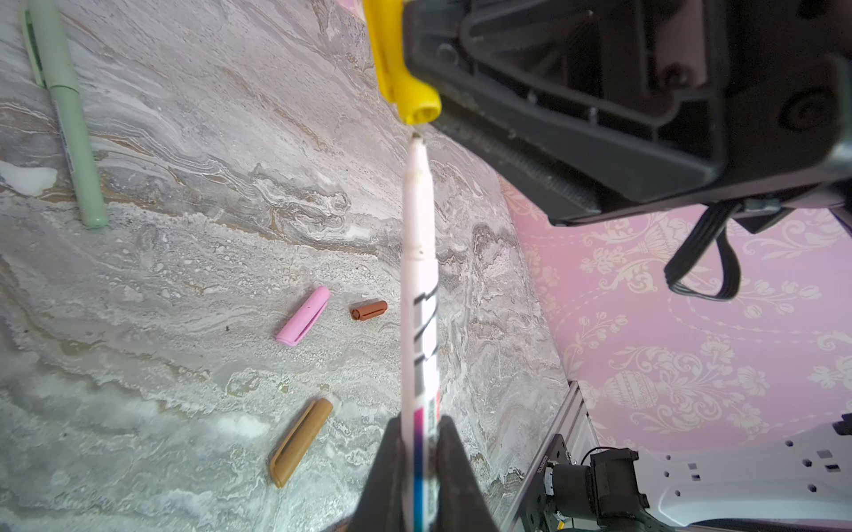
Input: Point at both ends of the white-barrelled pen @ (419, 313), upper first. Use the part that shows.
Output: (418, 133) and (421, 531)
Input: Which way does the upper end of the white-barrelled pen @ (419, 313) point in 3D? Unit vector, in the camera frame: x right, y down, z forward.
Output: x=-0.01, y=-1.00, z=0.03
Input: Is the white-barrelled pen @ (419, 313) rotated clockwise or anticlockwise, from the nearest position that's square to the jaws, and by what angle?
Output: 0°
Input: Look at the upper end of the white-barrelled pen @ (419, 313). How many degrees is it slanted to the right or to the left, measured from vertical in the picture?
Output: 0°
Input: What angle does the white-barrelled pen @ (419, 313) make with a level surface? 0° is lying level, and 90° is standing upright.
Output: 17°
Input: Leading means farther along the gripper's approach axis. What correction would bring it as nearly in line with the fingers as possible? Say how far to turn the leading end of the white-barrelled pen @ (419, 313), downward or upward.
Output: Turn it 61° down
